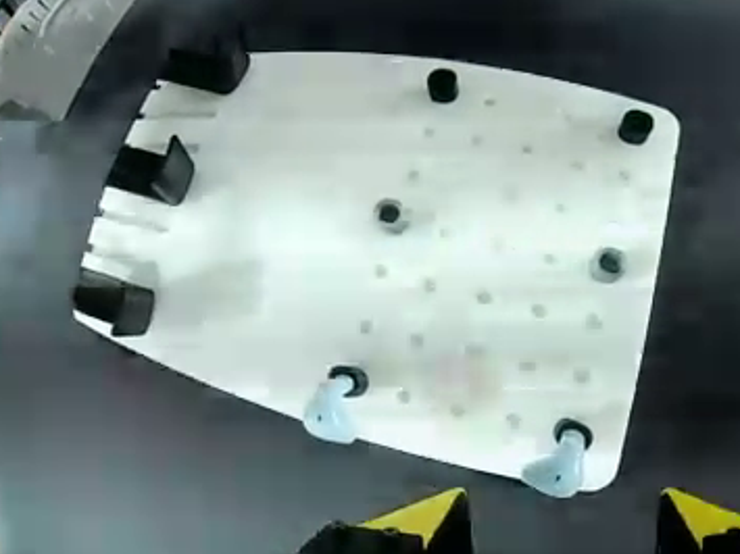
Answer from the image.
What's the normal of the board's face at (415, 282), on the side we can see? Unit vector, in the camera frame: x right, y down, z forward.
(-0.30, -0.22, -0.93)
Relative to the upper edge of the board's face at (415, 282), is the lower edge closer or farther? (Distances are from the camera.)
closer
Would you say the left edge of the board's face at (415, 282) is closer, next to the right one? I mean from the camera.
no
